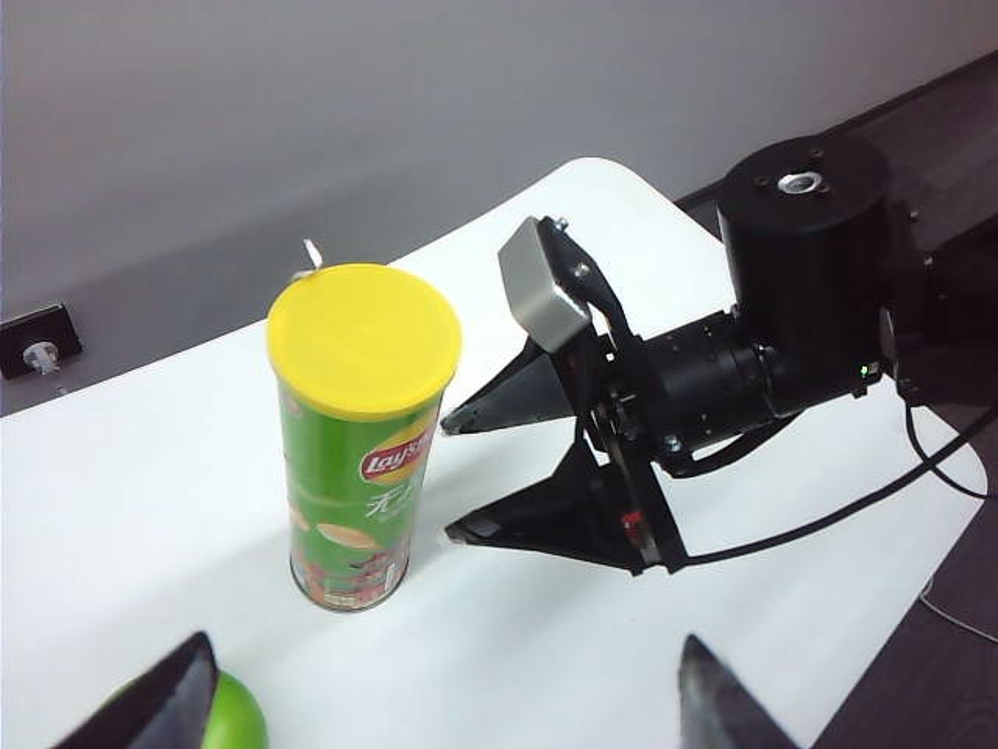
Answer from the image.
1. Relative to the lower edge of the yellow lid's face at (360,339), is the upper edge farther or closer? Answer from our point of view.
Farther.
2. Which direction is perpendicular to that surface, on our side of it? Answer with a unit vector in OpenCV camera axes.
x=0.19, y=-0.54, z=-0.82
